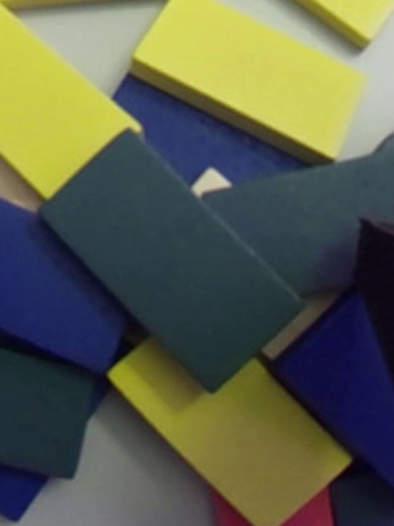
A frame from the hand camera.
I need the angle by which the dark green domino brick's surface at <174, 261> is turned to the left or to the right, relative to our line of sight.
1 deg right
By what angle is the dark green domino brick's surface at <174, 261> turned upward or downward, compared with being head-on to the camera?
2 deg up
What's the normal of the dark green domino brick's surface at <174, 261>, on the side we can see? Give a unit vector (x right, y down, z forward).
[0.04, -0.03, -1.00]
